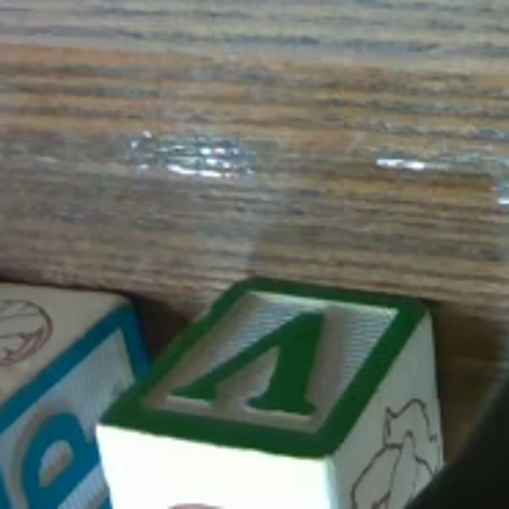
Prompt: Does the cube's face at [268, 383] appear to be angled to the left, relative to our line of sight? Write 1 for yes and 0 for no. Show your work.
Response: Normal (right, down, forward): x=-0.20, y=-0.83, z=-0.52
Result: 1

